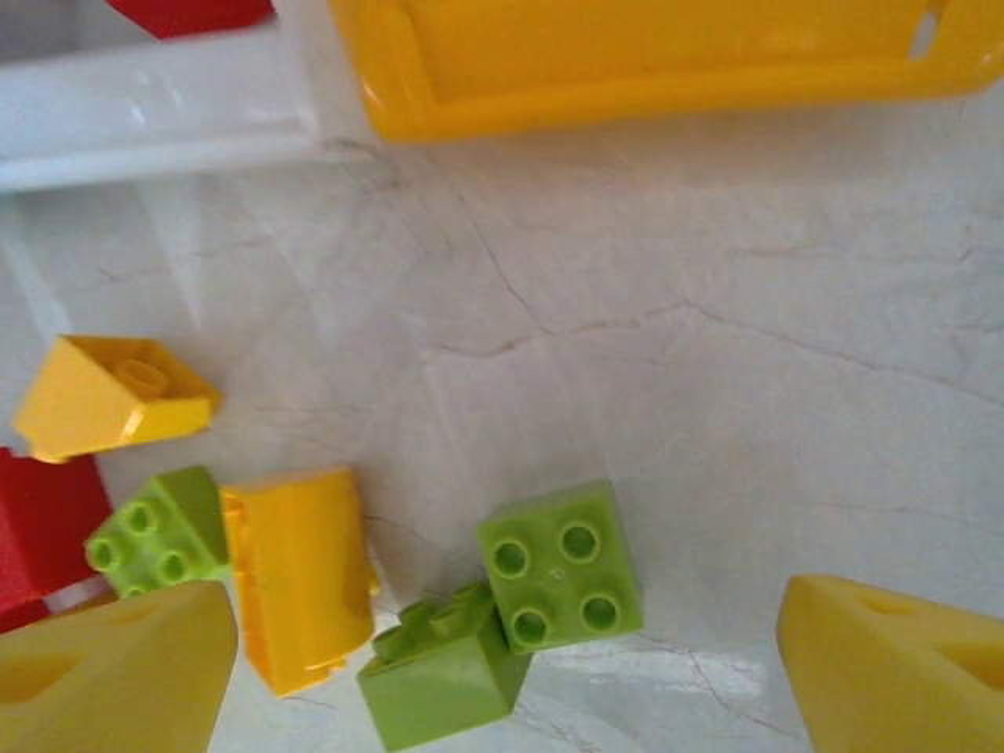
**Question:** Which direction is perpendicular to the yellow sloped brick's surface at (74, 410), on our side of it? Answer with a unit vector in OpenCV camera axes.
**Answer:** x=-0.22, y=0.02, z=-0.98

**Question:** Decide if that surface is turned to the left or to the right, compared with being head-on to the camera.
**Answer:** Left.

